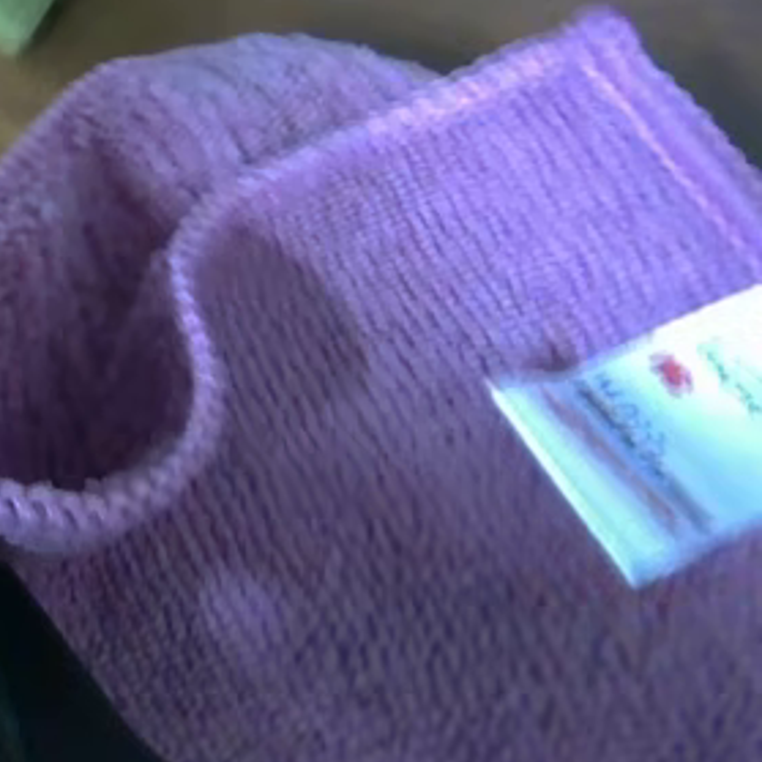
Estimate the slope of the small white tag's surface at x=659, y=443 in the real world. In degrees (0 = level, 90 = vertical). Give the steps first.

Normal (right, down, forward): [0.10, -0.22, -0.97]
Up: [0.05, -0.27, -0.96]
Result: 4°

